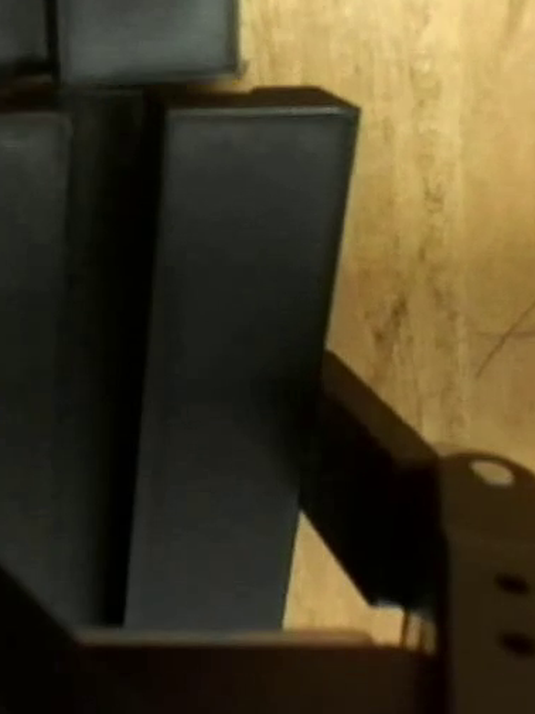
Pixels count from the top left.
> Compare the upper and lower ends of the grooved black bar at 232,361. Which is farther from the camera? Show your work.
Ends: upper 269,86; lower 193,642
Axis, lower to upper (right, down, forward): [0.14, -0.89, -0.43]
Result: lower
